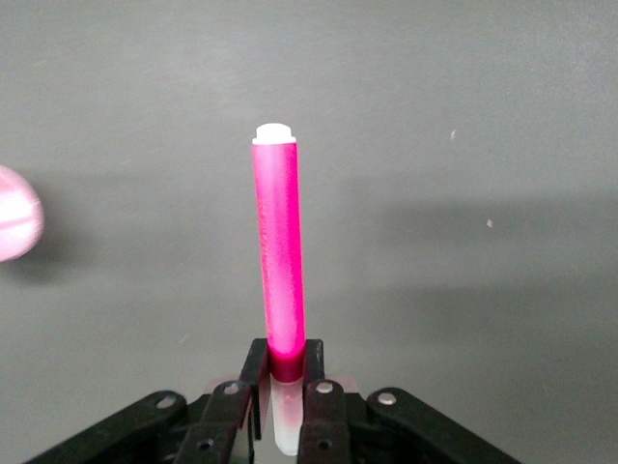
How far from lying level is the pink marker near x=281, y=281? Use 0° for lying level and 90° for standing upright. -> 1 degree
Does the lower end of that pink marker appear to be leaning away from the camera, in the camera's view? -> Yes
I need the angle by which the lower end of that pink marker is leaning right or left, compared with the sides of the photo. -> Right by 3 degrees
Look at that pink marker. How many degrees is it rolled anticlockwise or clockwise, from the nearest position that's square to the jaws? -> Anticlockwise by 1 degree
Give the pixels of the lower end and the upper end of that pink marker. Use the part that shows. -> x=291, y=454 and x=273, y=124
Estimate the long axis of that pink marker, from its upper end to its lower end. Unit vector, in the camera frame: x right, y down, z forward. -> (0.03, 0.98, 0.21)
